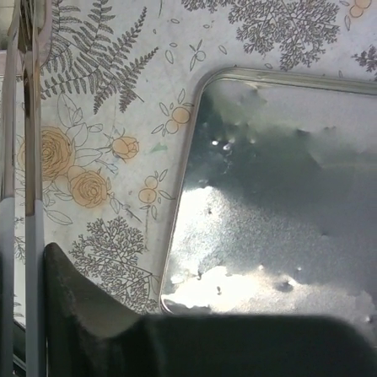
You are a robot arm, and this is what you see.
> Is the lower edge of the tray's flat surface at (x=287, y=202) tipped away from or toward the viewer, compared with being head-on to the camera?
away from the viewer
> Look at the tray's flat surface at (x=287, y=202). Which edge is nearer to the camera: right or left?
the left edge
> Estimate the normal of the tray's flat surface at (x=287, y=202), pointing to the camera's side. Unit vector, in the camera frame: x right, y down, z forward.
(0.32, 0.10, -0.94)
